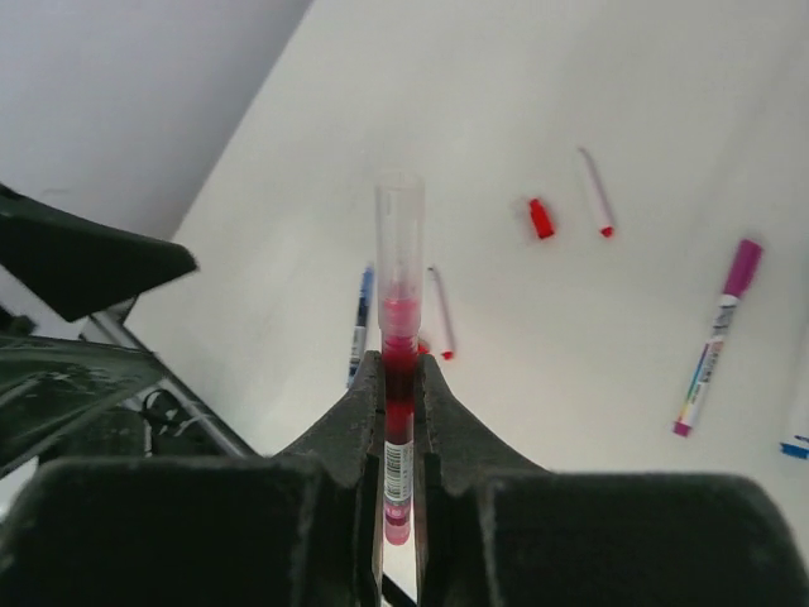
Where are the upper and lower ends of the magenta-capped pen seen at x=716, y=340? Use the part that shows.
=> x=752, y=240 and x=681, y=435
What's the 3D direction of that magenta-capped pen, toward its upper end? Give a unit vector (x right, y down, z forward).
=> [0.40, -0.91, 0.09]
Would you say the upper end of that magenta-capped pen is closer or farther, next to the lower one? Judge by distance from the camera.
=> farther
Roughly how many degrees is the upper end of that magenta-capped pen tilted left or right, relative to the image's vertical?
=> 20° right
